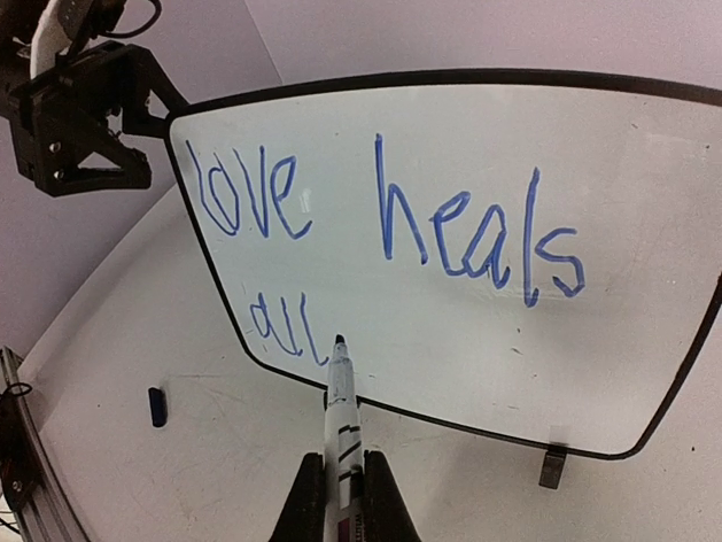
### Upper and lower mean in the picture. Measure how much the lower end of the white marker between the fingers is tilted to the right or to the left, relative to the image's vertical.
To the right by 1°.

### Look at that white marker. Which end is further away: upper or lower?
The upper end.

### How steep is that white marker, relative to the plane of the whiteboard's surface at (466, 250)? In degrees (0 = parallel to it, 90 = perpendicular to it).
59°.

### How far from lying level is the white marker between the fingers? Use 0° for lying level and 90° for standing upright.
18°.

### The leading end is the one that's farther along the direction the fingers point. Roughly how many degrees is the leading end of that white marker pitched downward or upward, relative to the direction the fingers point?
Upward by 3°.

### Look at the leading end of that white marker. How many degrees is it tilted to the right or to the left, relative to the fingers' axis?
To the left by 1°.

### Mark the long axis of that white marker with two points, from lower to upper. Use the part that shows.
(344, 541) and (340, 335)

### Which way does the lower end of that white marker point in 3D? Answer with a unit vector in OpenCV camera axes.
[0.06, 0.50, -0.86]

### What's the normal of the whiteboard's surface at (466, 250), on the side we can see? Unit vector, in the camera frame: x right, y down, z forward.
[-0.45, 0.55, -0.70]

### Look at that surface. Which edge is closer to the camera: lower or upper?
The upper edge.

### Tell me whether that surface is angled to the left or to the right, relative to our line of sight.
To the left.

